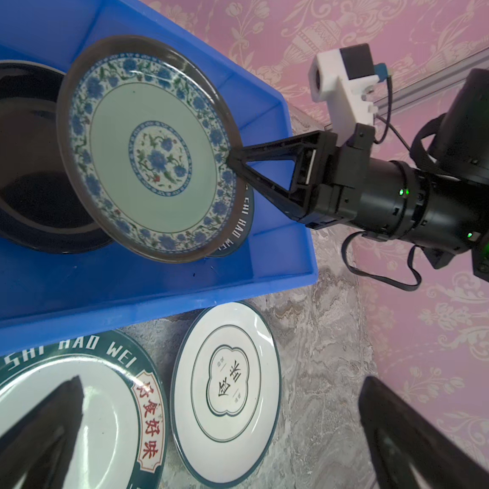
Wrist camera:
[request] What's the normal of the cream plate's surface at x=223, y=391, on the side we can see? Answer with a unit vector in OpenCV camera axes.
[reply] (0.75, -0.19, -0.63)
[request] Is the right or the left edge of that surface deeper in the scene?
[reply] right
